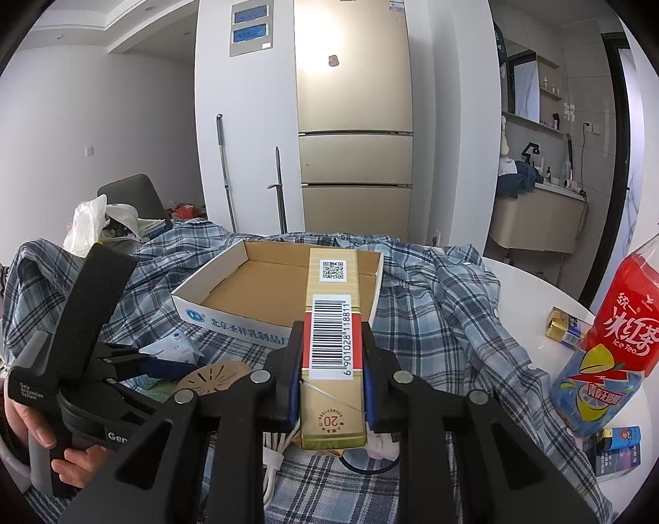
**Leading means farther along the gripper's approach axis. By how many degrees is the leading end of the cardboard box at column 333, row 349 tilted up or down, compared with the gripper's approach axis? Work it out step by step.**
Ends: upper column 333, row 248; lower column 332, row 450
Axis, lower to upper (right, down, forward): x=0.01, y=-0.79, z=0.61
Fingers: x=-0.01, y=-0.25, z=0.97
Result: 38° up.

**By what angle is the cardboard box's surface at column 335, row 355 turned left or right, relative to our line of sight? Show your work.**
Normal (right, down, forward): x=0.00, y=-0.61, z=-0.79
Result: 1° right.

